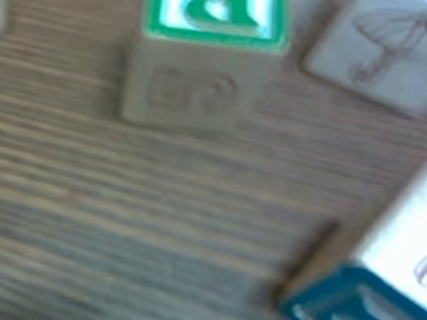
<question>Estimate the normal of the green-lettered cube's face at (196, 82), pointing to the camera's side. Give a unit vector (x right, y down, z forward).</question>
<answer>(-0.03, 0.82, -0.57)</answer>
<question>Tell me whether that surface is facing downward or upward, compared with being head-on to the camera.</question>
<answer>down</answer>
